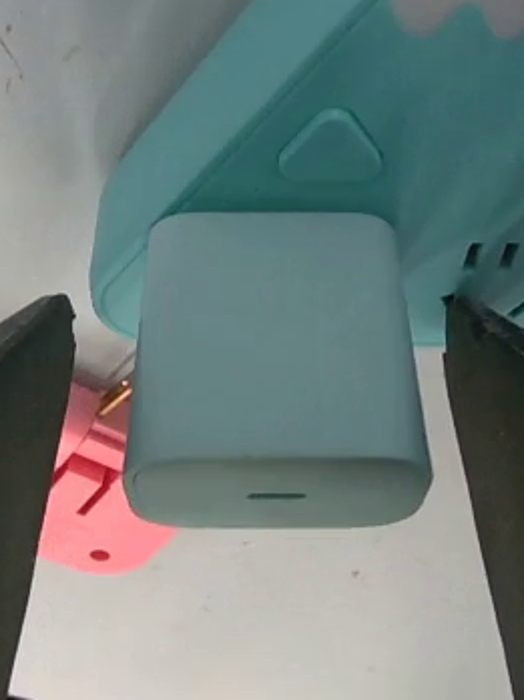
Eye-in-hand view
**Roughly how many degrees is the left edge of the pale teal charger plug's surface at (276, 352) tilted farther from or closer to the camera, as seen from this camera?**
Farther by 1°.

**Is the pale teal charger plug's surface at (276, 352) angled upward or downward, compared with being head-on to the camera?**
Up.

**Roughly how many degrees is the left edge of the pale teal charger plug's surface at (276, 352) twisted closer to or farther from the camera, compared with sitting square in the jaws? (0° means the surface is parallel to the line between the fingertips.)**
Farther by 1°.

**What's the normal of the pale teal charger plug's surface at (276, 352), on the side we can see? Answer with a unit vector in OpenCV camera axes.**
x=-0.02, y=-0.48, z=-0.88

